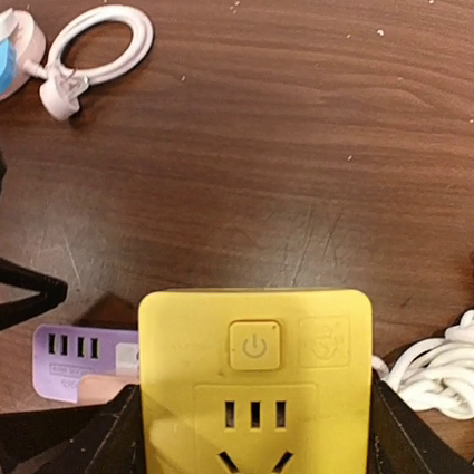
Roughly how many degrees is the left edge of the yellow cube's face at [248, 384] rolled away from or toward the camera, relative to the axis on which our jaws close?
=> away by 1 degree
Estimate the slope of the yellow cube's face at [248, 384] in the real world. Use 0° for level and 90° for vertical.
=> 6 degrees
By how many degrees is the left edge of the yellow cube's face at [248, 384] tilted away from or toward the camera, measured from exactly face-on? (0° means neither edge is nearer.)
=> away by 1 degree
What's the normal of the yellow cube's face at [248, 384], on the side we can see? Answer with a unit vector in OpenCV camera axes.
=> [-0.05, -0.15, -0.99]
